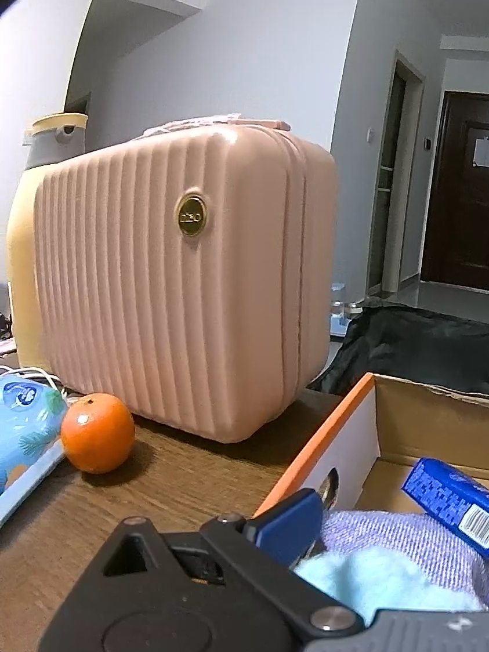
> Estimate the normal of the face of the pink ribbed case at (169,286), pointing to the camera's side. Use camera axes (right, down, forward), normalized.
(-0.57, 0.27, -0.78)
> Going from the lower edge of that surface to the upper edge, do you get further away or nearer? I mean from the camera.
nearer
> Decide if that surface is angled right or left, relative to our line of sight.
left
